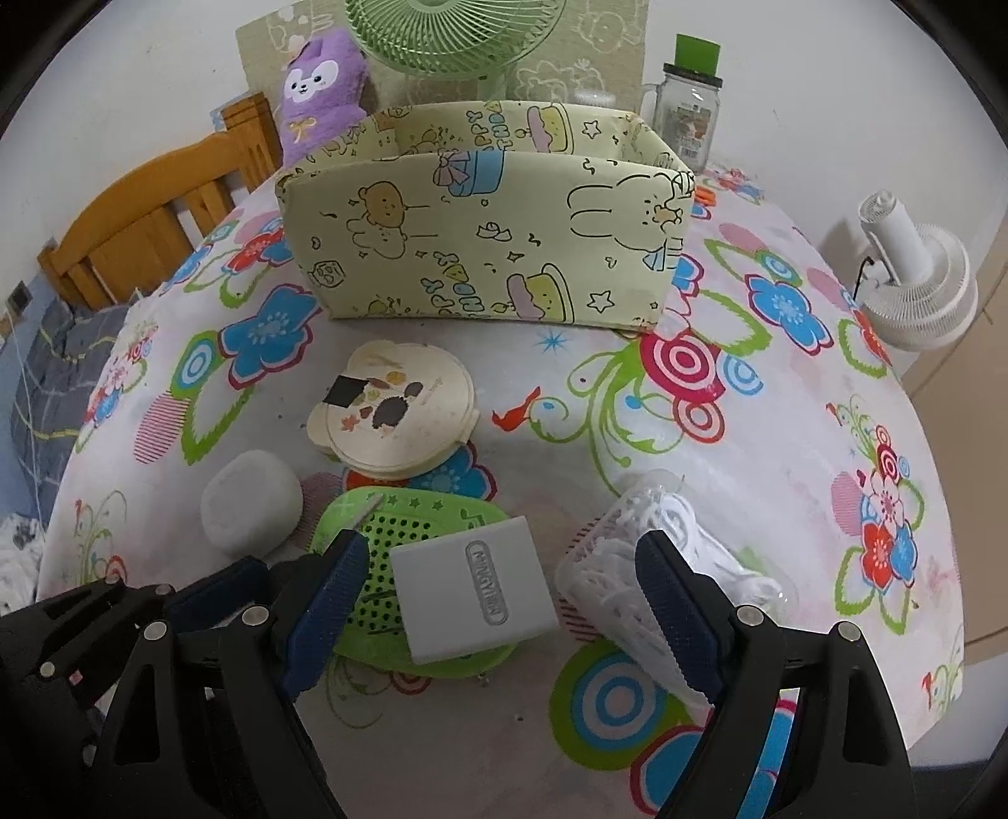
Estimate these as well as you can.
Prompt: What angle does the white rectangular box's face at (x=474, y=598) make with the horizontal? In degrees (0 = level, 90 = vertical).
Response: 1 degree

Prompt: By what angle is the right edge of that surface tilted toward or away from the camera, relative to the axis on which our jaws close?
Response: toward by 2 degrees

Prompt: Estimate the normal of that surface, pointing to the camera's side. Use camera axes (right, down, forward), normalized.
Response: [-0.03, -0.54, -0.84]

